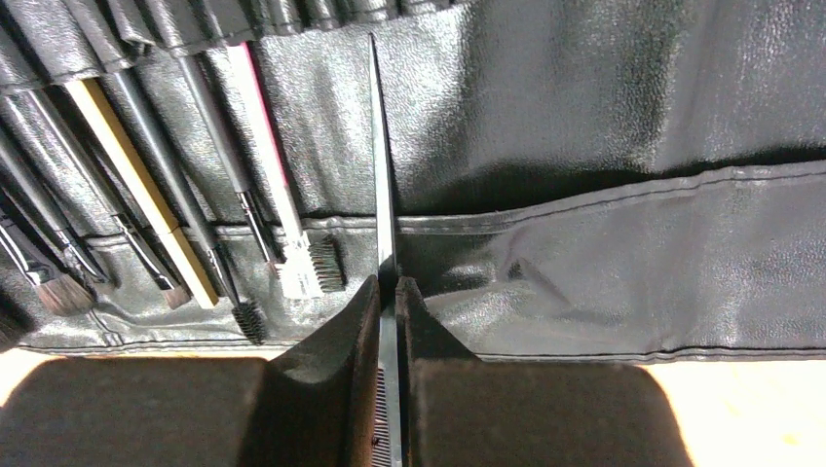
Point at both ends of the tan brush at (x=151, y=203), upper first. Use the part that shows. (x=79, y=80) and (x=212, y=307)
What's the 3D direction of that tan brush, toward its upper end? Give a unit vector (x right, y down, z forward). x=-0.19, y=-0.83, z=-0.52
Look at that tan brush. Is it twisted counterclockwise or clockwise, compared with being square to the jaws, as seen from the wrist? CCW
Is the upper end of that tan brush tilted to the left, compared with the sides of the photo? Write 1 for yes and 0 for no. 1
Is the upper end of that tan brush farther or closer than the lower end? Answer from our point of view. closer
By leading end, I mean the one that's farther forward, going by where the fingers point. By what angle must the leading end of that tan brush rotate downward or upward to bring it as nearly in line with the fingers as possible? turn it 72 degrees down
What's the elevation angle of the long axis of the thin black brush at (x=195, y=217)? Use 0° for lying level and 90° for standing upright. 3 degrees
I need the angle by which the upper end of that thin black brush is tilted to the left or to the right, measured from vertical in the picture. 27 degrees left
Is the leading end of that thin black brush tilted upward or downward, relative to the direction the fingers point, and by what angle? 71 degrees up
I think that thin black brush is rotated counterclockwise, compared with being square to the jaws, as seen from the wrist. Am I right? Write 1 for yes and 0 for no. 1
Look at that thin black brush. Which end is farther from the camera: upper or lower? lower
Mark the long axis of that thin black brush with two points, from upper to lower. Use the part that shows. (x=120, y=71) and (x=260, y=344)
